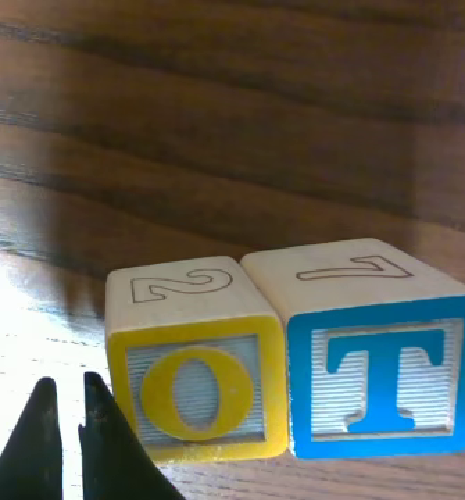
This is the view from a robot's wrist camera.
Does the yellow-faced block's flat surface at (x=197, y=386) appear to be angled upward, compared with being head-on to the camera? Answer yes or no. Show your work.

Normal (right, down, forward): [0.24, 0.29, -0.93]
Result: no

